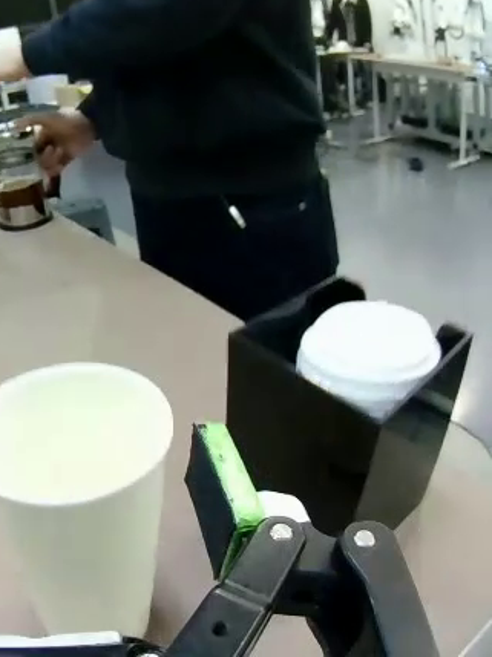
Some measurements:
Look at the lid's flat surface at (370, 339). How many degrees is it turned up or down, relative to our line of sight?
60 deg up

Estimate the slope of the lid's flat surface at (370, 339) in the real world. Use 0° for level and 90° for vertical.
3 deg

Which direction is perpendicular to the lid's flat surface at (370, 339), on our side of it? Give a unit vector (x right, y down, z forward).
x=-0.02, y=-0.87, z=-0.49

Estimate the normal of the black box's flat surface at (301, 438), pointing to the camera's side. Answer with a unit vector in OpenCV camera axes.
x=-0.70, y=0.37, z=-0.61

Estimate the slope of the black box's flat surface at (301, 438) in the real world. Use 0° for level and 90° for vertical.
90 deg

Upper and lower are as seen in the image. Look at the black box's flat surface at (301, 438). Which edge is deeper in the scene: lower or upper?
lower

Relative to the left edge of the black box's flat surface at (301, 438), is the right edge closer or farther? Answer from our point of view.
closer

